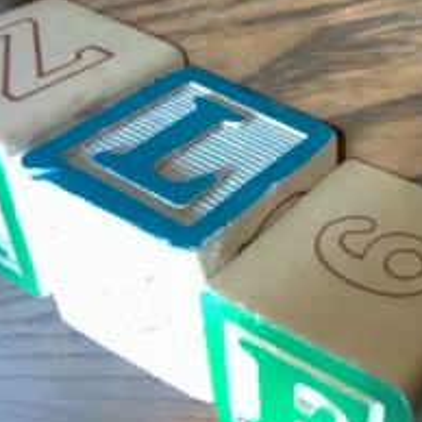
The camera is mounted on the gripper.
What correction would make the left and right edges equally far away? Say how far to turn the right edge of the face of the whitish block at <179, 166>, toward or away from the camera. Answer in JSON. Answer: {"turn": "away", "degrees": 8}
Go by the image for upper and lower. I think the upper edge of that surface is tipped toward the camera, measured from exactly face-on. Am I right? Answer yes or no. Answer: no
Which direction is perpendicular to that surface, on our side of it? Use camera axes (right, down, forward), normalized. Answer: (-0.07, -0.71, -0.71)
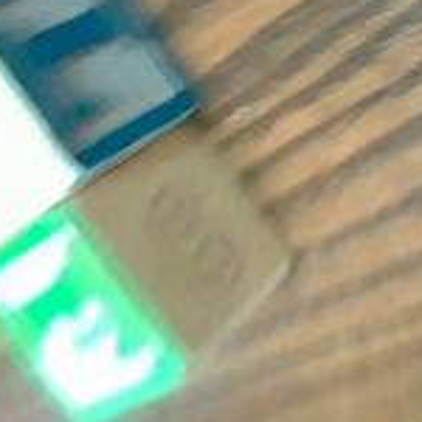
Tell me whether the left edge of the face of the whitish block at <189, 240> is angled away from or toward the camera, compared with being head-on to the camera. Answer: toward
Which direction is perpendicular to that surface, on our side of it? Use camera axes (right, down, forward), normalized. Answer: (0.62, -0.35, -0.70)
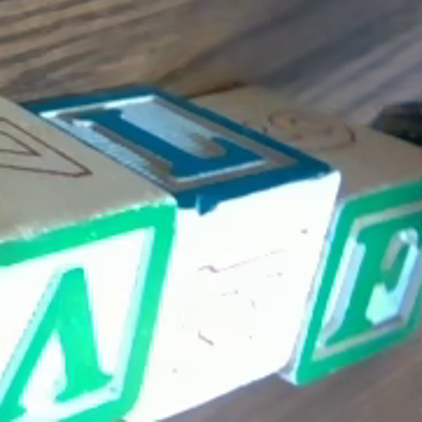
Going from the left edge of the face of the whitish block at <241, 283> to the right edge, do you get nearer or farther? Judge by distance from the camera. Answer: farther
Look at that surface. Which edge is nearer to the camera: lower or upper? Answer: upper
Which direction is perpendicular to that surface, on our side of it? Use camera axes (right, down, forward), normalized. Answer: (0.77, 0.42, -0.49)
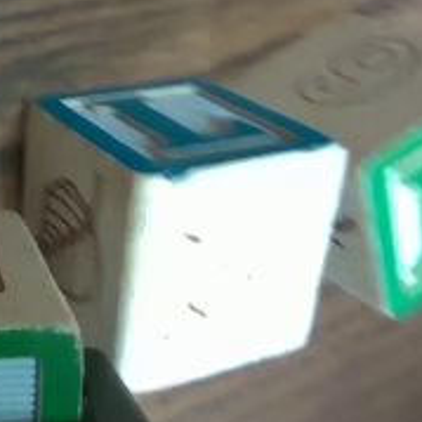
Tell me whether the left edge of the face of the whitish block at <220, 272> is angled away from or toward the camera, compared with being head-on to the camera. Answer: toward
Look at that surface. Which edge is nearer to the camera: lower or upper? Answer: upper
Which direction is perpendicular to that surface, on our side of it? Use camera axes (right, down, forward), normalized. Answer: (0.59, 0.41, -0.70)
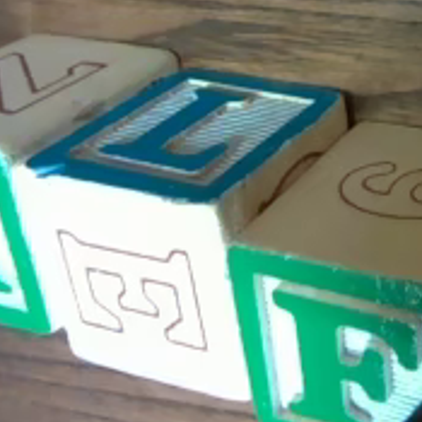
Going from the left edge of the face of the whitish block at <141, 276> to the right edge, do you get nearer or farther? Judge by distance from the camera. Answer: nearer
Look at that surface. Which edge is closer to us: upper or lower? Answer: upper
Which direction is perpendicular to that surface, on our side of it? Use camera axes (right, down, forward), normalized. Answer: (-0.59, 0.52, -0.62)
